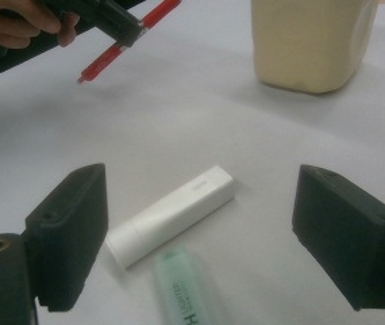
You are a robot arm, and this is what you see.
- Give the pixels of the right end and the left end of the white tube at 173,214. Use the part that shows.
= 231,176 and 111,255
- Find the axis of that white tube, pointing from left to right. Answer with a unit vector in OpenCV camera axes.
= x=0.80, y=-0.49, z=0.33
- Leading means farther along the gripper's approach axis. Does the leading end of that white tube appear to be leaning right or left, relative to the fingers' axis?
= right
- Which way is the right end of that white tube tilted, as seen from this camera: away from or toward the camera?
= away
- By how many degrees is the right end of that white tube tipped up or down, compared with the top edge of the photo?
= 33° up
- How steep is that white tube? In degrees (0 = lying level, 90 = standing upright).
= 1°
